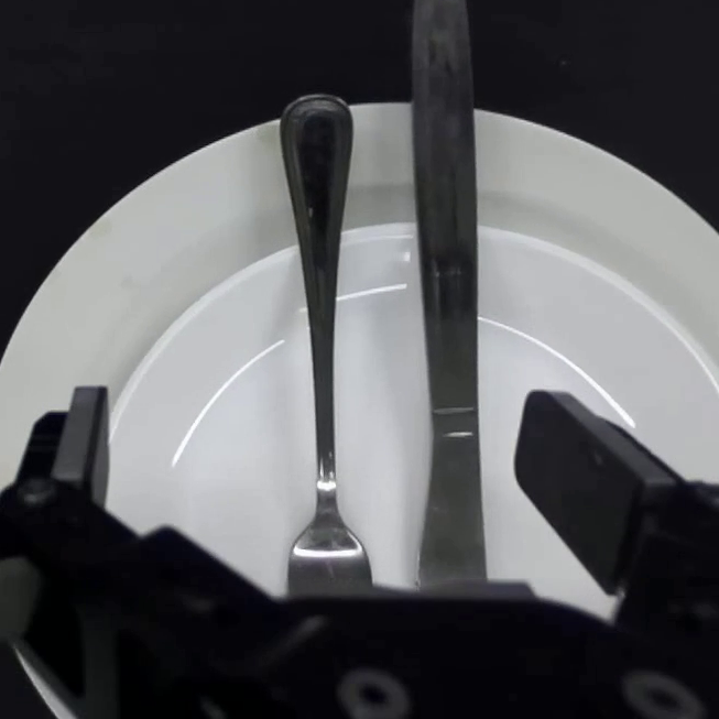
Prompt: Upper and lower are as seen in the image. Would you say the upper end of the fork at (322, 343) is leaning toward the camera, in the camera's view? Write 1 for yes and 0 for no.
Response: 1

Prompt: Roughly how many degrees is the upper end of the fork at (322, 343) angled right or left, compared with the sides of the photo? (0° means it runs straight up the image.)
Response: Left by 1°

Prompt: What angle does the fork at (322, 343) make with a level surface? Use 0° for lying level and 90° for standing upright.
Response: 6°

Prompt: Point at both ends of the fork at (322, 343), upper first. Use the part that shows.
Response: (316, 94) and (329, 595)

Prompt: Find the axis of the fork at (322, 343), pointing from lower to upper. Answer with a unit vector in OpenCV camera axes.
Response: (-0.01, -0.94, -0.35)

